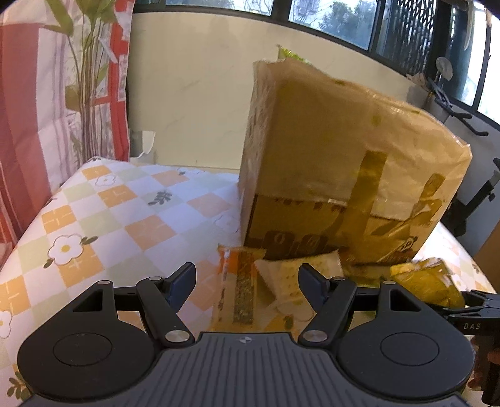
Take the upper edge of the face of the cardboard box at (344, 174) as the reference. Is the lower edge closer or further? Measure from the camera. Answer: Further
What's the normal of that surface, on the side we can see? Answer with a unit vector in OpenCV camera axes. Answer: x=0.03, y=0.56, z=-0.83
